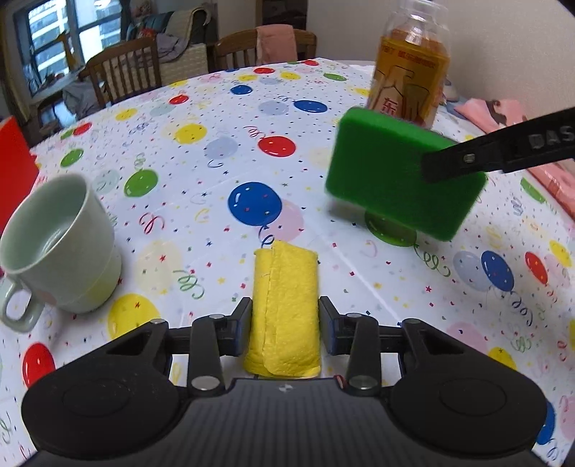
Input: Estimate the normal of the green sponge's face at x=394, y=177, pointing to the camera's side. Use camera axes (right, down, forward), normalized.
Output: (-0.48, 0.61, -0.63)
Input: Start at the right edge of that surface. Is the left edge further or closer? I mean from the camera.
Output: Further
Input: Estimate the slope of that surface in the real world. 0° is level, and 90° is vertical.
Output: 85°
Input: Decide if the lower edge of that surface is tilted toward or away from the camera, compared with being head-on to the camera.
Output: Away
